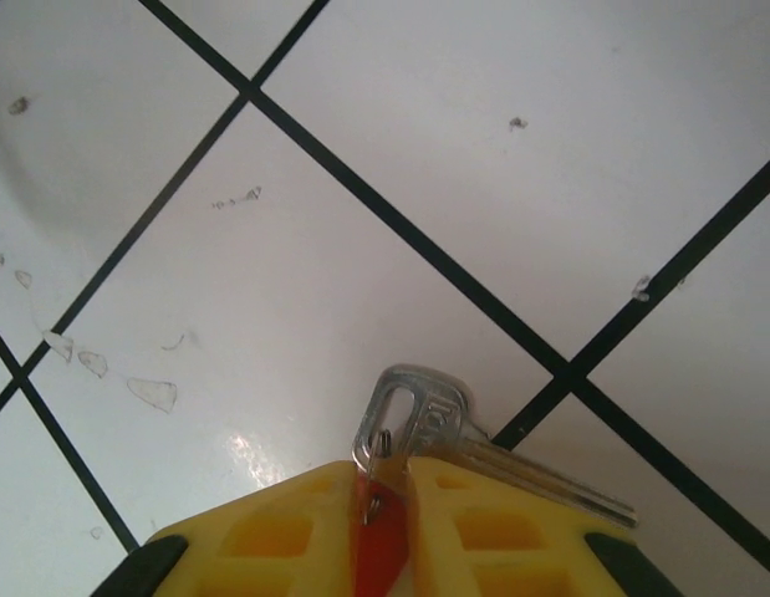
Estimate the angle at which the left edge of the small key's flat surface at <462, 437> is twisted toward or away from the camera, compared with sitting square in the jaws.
17° away from the camera
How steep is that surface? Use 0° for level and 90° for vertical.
0°
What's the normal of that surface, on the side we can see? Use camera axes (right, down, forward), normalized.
[-0.28, -0.12, -0.95]
